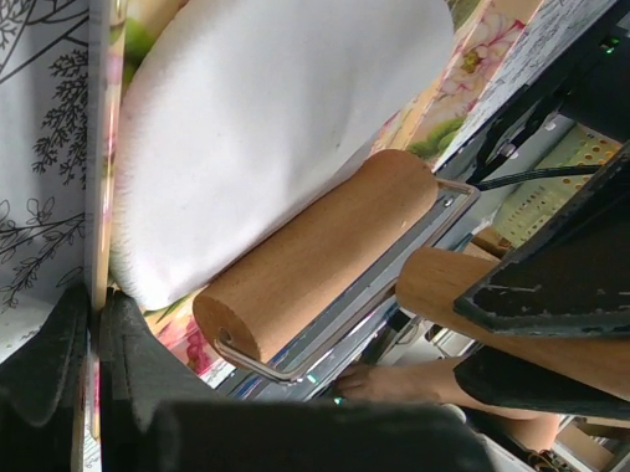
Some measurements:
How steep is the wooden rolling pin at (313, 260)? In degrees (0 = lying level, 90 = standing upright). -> 2 deg
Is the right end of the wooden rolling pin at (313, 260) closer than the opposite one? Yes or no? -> no
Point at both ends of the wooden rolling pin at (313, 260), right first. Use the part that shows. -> (423, 164) and (213, 346)
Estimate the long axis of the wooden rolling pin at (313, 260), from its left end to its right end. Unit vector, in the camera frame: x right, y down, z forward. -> (0.58, -0.52, 0.63)
